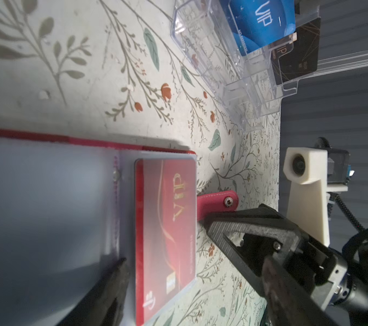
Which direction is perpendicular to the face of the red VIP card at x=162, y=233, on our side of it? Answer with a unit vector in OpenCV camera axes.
x=0.81, y=0.02, z=-0.58
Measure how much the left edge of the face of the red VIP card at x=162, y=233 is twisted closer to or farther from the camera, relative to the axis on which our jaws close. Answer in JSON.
{"direction": "closer", "degrees": 58}
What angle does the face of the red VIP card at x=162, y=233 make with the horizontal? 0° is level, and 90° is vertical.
1°
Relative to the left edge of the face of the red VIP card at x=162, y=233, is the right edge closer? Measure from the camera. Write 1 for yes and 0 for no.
0
